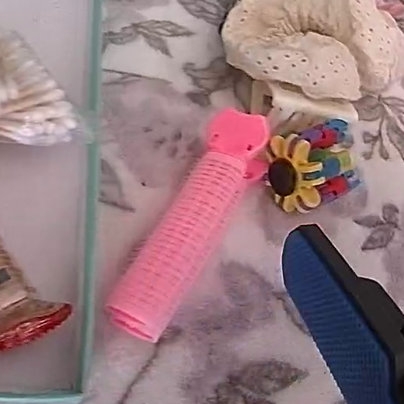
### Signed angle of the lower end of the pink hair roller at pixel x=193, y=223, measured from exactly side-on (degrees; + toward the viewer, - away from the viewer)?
32

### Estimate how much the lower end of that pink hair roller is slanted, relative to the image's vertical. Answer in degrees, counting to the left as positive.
30

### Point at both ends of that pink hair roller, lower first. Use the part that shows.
x=127, y=331 and x=253, y=111

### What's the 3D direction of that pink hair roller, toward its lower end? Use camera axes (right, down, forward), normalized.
x=-0.41, y=0.73, z=-0.54

